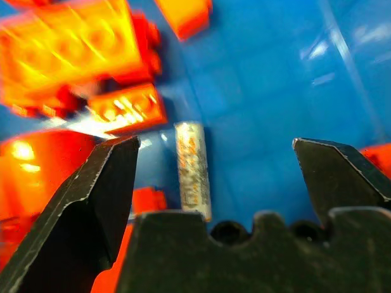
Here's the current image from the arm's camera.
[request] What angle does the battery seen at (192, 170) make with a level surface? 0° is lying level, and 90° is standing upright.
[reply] 4 degrees
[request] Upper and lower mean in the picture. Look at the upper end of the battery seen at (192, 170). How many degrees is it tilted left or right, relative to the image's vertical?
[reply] 6 degrees left
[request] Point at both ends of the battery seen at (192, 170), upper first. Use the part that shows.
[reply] (187, 121) and (198, 222)
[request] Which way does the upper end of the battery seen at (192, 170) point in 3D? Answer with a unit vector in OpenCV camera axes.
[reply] (-0.10, -0.99, 0.03)
